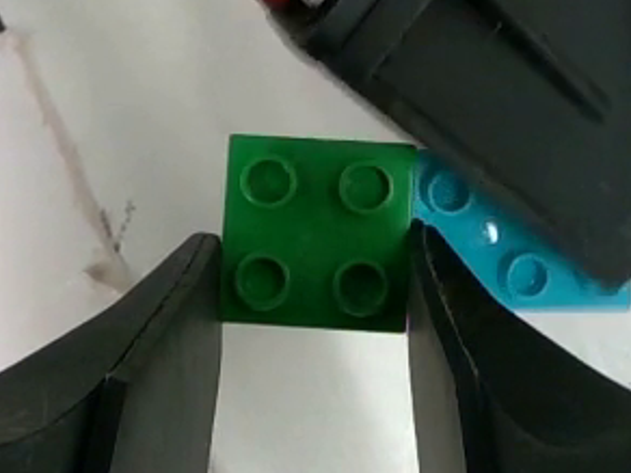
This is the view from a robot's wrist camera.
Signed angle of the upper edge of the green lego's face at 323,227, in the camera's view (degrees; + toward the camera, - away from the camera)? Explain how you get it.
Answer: Normal (right, down, forward): (-0.05, 0.01, -1.00)
Result: 0
